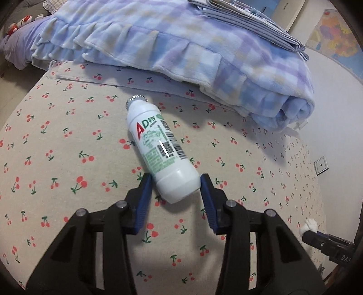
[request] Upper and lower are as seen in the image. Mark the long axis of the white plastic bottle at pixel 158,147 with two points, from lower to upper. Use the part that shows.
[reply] 186,196 and 132,96
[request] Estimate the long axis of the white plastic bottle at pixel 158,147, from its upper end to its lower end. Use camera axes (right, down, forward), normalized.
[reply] x=0.49, y=0.82, z=-0.28
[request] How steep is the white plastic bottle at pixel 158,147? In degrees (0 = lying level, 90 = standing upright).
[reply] 2°
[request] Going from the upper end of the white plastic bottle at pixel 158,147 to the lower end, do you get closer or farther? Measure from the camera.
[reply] closer
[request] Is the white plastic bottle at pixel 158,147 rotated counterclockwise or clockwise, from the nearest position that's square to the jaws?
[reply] counterclockwise
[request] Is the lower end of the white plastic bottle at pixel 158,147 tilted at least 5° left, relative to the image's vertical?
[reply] nope
